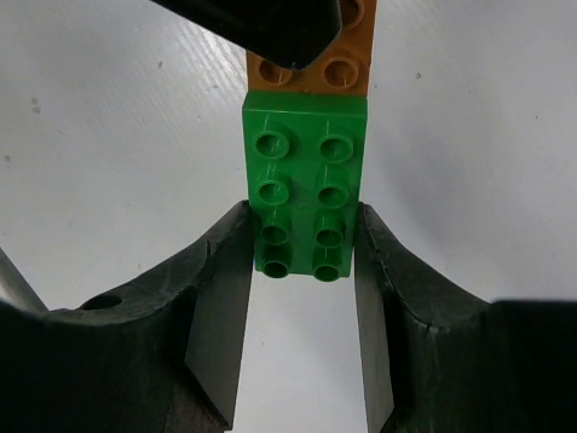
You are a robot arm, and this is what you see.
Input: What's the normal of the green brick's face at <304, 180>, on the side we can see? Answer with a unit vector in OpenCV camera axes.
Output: [-0.10, 0.69, -0.72]
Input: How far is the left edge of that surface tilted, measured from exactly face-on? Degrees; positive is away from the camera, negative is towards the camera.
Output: 6
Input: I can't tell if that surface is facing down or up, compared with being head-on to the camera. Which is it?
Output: down
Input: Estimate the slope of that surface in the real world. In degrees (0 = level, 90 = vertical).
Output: 24 degrees
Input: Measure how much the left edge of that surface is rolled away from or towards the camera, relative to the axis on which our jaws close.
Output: away from the camera by 2 degrees
